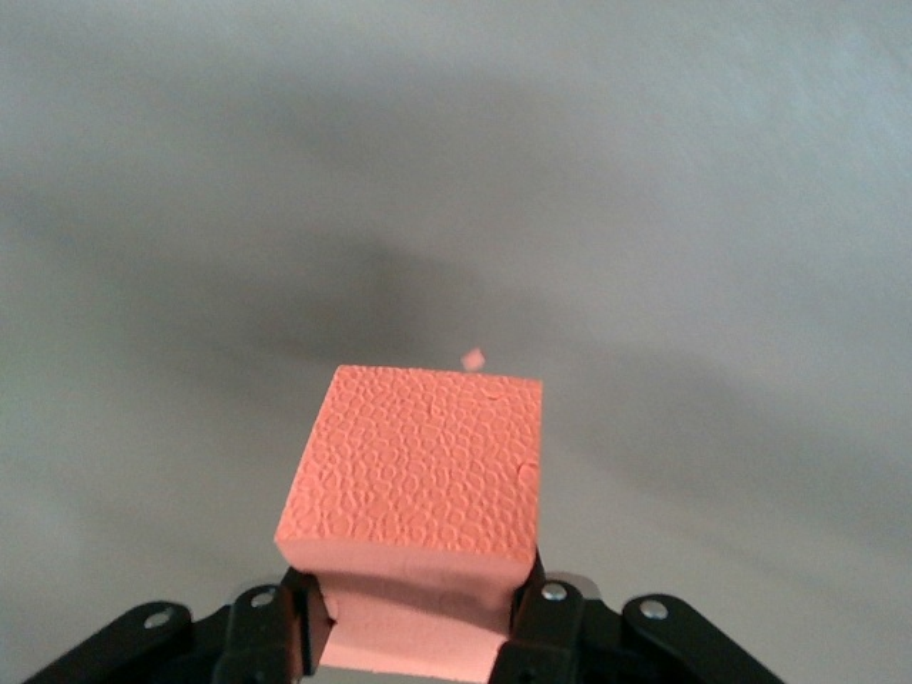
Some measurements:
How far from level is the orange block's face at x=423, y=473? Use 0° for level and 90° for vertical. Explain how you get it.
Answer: Normal (right, down, forward): x=0.04, y=-0.80, z=-0.60
Up: x=-0.23, y=0.38, z=-0.89
Result: 77°
